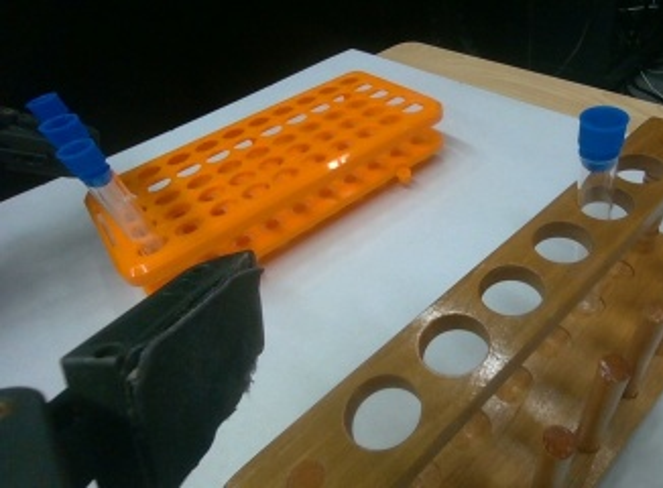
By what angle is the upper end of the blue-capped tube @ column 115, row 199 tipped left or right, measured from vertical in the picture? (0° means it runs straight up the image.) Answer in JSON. {"direction": "left", "degrees": 38}
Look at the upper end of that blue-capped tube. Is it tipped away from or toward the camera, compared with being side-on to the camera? toward
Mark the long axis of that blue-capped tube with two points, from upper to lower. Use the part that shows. column 70, row 142 and column 155, row 250
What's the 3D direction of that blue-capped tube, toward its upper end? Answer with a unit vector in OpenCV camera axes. x=-0.18, y=-0.64, z=-0.75
